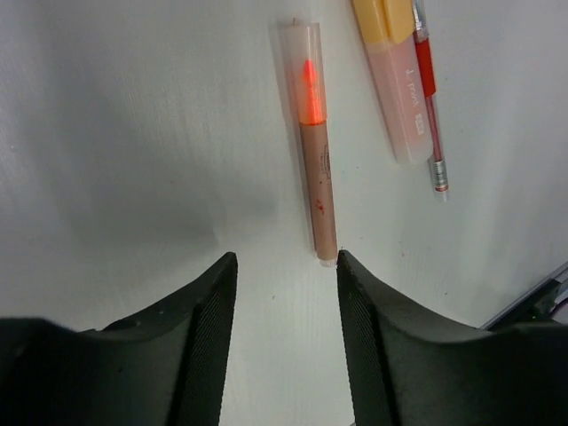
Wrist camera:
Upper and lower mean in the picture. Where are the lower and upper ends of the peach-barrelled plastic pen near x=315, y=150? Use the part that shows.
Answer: x=327, y=266 and x=301, y=22
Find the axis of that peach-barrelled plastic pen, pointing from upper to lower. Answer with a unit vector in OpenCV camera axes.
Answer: [0.15, 0.86, 0.50]
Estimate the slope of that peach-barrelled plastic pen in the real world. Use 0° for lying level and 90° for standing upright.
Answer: 0°
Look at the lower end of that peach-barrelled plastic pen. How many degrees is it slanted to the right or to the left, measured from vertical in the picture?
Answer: right by 6°
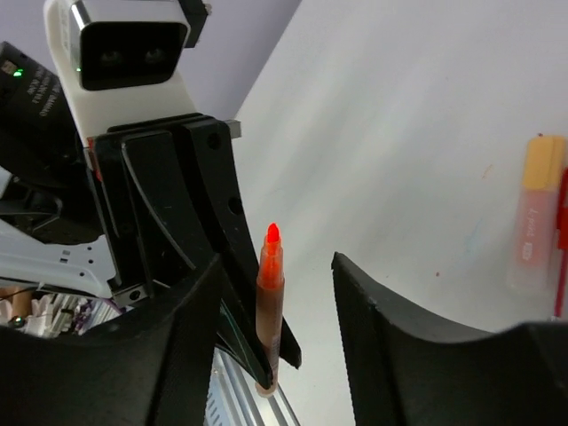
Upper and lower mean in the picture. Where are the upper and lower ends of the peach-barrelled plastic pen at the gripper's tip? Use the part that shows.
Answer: x=270, y=223 and x=271, y=396
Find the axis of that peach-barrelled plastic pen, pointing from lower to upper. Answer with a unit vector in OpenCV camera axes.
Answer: [0.02, -0.84, -0.54]
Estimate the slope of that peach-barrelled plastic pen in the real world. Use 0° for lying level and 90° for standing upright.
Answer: 36°
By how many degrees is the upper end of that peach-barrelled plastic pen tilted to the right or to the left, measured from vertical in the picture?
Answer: 0°
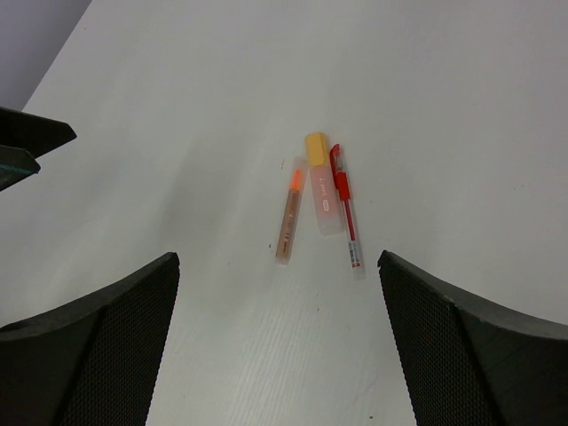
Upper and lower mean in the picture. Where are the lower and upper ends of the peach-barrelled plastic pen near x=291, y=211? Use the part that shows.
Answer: x=281, y=264 and x=301, y=157
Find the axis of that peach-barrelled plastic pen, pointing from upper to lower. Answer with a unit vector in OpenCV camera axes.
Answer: [-0.18, 0.93, -0.32]
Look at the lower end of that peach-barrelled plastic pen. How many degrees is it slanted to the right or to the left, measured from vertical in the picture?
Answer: left by 11°
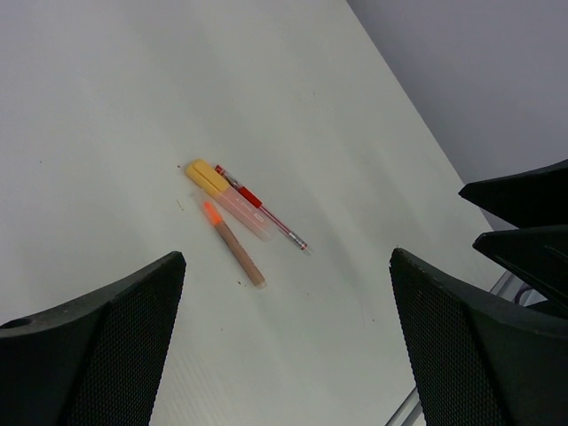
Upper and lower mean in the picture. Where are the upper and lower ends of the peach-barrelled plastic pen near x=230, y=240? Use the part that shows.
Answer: x=197, y=192 and x=263, y=287
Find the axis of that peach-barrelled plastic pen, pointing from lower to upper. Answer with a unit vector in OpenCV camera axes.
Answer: [-0.58, -0.81, 0.08]
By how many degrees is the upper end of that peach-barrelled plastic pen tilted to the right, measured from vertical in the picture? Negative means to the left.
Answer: -35
